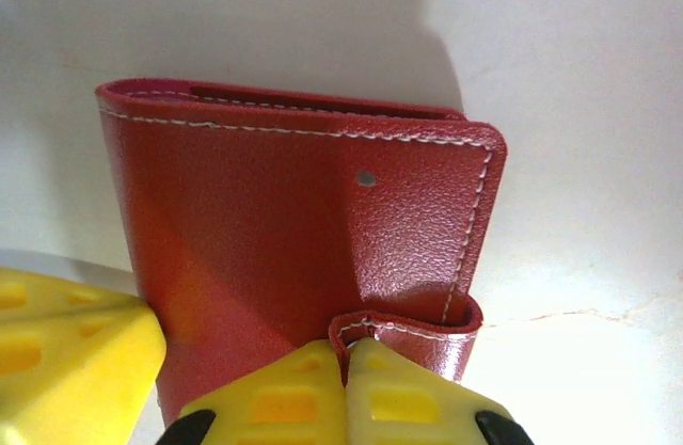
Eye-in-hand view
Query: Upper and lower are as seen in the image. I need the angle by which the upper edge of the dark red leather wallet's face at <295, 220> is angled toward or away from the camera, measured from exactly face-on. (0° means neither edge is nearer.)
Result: 28° toward the camera.
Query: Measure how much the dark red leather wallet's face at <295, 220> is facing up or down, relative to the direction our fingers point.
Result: 0°.
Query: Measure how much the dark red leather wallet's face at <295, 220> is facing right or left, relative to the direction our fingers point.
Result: 2° left.
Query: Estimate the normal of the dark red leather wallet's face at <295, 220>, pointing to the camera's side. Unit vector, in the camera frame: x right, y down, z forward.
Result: x=-0.04, y=0.47, z=-0.88
